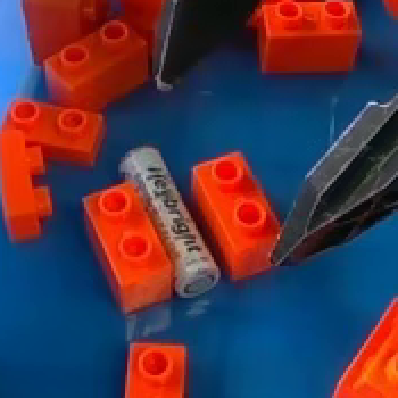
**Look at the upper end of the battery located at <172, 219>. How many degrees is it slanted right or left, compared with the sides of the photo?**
left by 27 degrees

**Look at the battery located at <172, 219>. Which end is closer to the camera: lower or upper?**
lower

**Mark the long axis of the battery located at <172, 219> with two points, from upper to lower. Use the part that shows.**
<136, 148> and <207, 291>

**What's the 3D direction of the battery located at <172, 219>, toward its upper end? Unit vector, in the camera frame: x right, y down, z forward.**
[-0.41, -0.78, 0.47]

